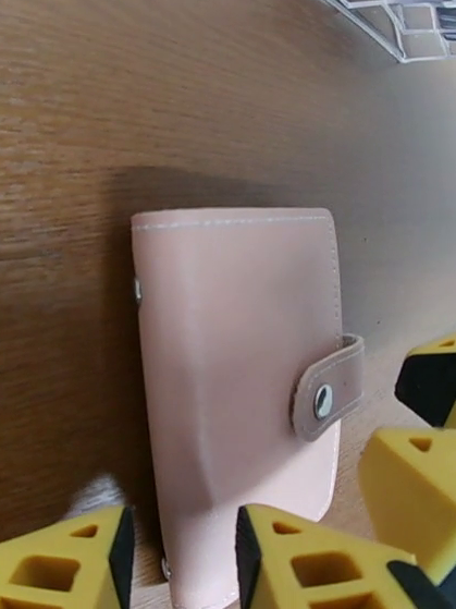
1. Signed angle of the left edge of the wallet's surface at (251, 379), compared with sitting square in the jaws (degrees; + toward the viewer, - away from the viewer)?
40
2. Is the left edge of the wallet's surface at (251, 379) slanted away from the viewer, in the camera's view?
No
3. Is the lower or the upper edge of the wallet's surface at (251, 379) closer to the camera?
The upper edge
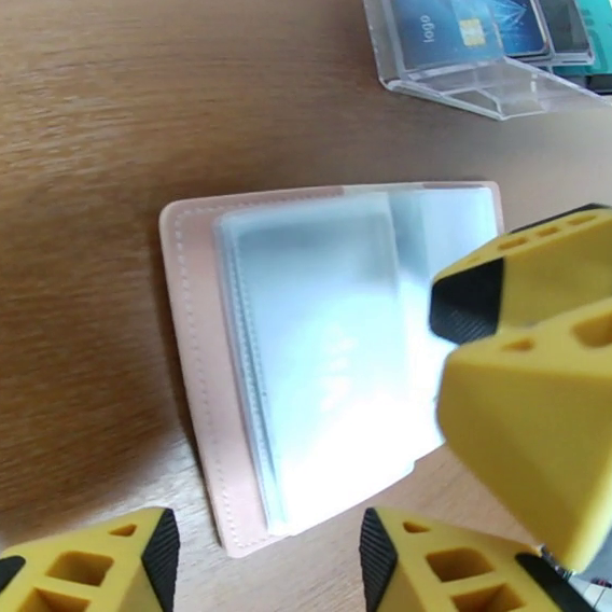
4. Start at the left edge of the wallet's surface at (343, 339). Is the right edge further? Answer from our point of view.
Yes
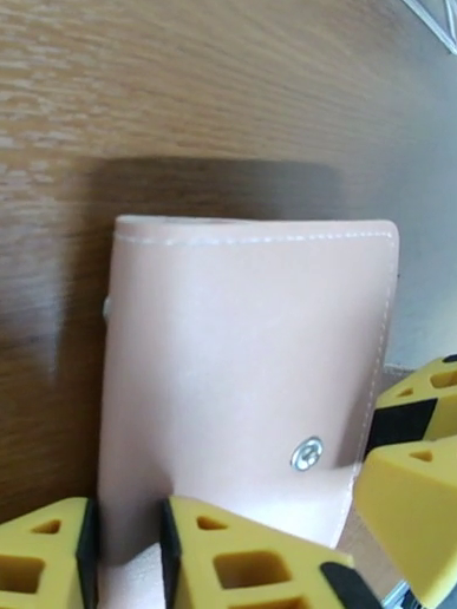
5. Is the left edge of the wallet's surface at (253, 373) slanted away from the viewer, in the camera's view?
No
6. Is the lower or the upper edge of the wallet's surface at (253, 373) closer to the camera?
The upper edge
